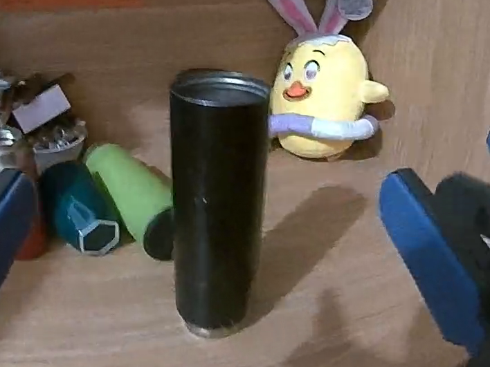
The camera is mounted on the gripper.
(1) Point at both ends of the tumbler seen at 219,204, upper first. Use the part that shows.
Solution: 221,70 and 216,337
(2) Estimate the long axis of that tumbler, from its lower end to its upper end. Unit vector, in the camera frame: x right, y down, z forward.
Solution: x=0.04, y=-0.86, z=-0.51
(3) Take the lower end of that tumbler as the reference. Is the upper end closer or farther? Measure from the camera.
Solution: closer
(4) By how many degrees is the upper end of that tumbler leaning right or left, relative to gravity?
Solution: 1° left
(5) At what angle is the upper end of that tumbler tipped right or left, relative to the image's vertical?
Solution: 1° right
